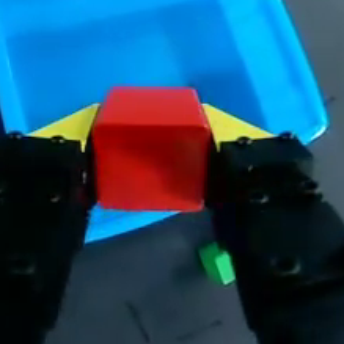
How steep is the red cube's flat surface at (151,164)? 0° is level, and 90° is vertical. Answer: 28 degrees
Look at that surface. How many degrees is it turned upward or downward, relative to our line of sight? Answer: Down by 25 degrees
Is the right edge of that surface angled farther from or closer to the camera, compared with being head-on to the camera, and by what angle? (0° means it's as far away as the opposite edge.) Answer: Farther by 1 degree
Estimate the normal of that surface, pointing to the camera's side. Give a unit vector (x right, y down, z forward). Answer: [0.07, 0.45, -0.89]
